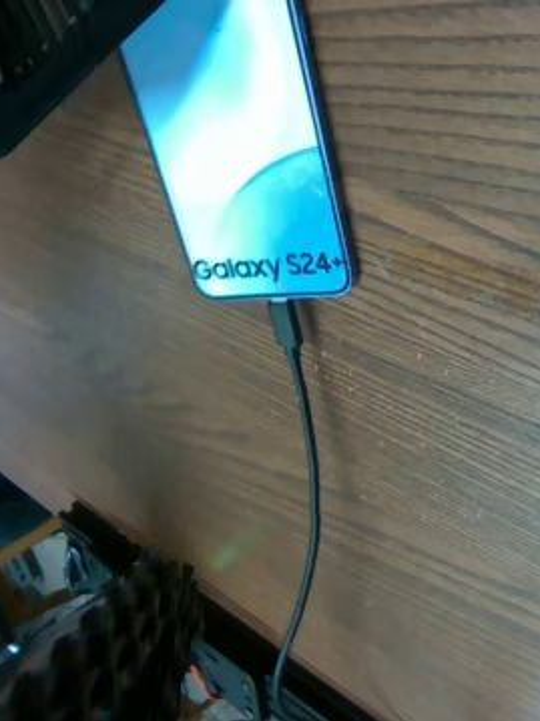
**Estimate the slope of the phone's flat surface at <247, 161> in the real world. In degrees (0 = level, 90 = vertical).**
7°

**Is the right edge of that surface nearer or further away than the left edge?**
Nearer

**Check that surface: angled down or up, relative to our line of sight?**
Down

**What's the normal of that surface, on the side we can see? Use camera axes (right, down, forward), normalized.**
x=-0.61, y=0.44, z=-0.65

